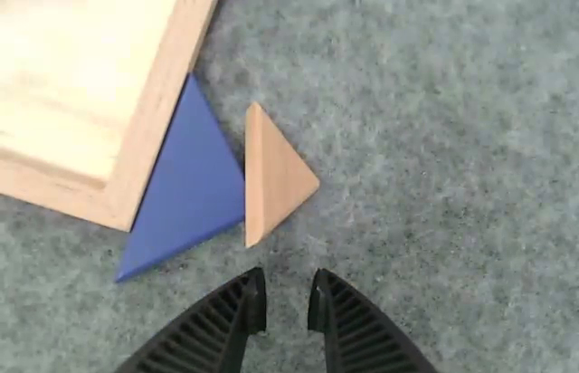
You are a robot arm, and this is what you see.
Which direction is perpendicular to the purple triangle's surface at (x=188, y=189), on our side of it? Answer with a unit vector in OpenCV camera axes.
x=0.16, y=-0.12, z=-0.98
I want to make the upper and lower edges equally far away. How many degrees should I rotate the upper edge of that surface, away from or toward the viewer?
turn it 7° toward the viewer
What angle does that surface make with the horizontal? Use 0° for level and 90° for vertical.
2°
